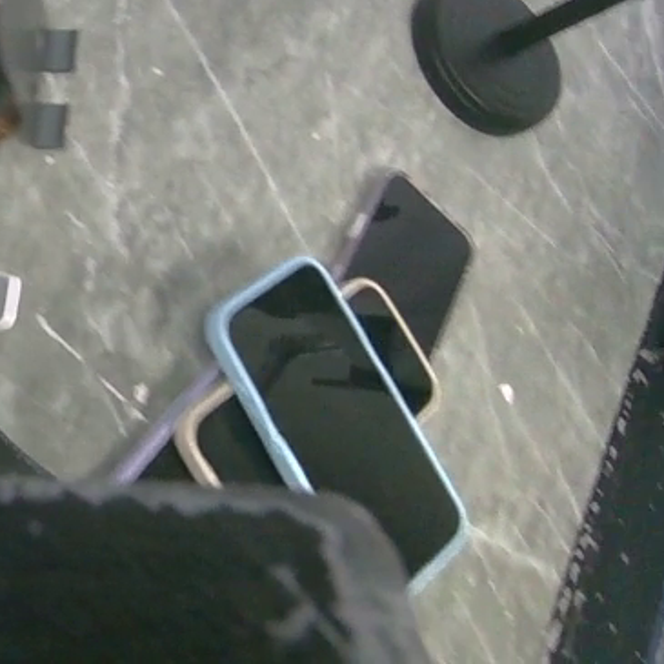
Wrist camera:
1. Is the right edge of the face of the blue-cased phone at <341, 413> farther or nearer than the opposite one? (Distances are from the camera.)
Farther.
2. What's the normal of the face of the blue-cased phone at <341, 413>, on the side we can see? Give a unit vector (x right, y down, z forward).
x=0.71, y=-0.16, z=-0.68
